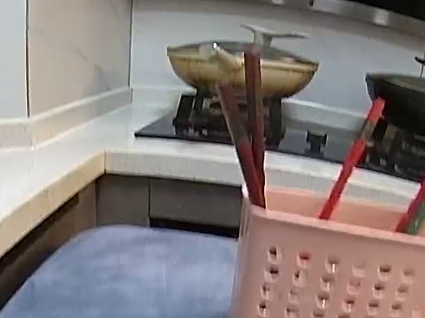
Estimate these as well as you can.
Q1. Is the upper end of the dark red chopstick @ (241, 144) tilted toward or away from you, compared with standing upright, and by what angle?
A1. 6° toward me

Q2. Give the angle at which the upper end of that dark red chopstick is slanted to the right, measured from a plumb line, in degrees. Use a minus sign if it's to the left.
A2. -22

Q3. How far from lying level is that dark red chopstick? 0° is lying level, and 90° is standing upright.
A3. 67°

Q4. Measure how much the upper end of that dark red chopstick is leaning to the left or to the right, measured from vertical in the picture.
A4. 17° to the left

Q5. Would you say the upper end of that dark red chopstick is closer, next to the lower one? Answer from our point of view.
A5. yes

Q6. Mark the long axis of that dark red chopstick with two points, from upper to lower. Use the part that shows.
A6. (222, 81) and (260, 208)

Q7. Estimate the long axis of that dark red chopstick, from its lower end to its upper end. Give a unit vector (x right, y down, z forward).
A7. [-0.28, -0.91, -0.30]

